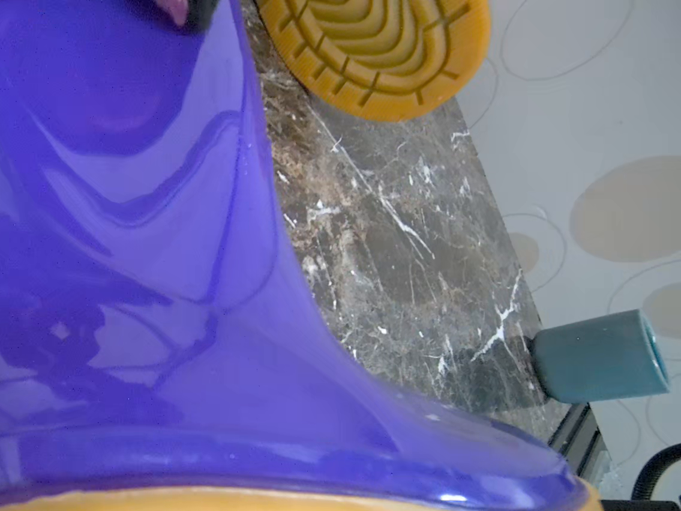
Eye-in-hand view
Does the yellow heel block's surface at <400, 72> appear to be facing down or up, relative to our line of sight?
Down.
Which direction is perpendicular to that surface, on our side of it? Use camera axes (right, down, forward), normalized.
[-0.03, 0.62, -0.78]
